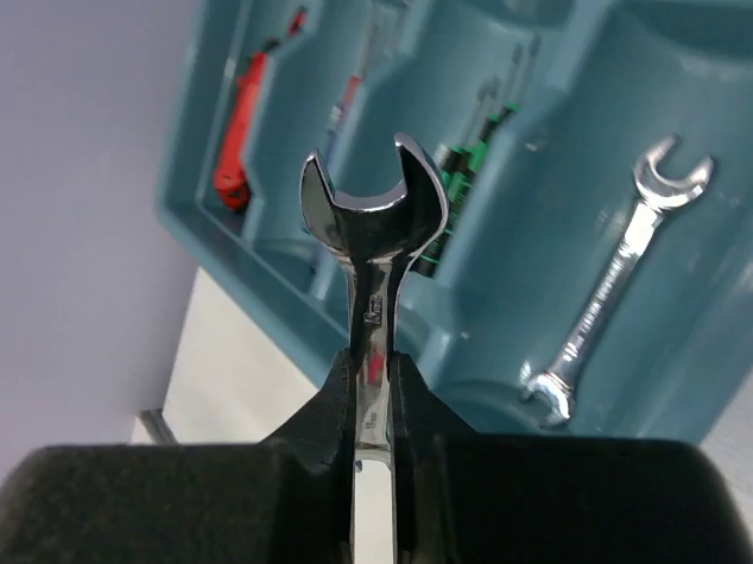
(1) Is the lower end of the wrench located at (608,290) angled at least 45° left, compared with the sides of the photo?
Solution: no
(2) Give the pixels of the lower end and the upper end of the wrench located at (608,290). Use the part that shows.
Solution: (537,423) and (689,139)
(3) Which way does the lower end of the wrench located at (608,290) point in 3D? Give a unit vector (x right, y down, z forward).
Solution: (-0.35, 0.90, 0.26)
